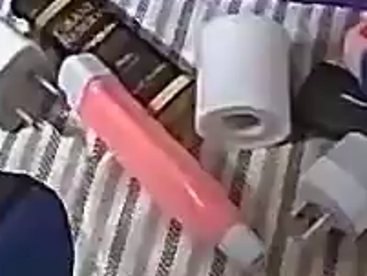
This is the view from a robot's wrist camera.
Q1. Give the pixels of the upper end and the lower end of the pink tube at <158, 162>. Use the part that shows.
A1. <65, 58> and <256, 262>

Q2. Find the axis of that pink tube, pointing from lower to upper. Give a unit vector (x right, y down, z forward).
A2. [-0.63, -0.66, 0.41]

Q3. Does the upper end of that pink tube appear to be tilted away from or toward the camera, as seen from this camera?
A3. away

